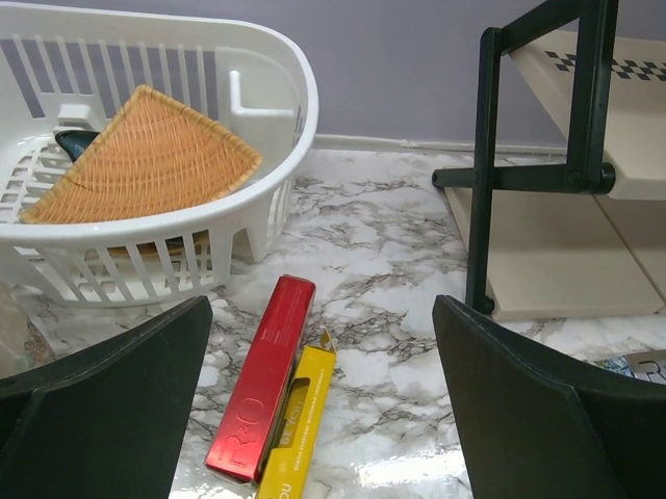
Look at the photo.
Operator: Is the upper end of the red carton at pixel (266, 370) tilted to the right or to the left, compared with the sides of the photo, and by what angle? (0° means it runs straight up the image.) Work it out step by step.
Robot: Ends: upper (297, 277); lower (230, 478)
Result: to the right by 18°
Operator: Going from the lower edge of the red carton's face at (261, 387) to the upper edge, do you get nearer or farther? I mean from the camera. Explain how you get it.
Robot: Normal (right, down, forward): (0.14, -0.58, -0.80)
Result: farther
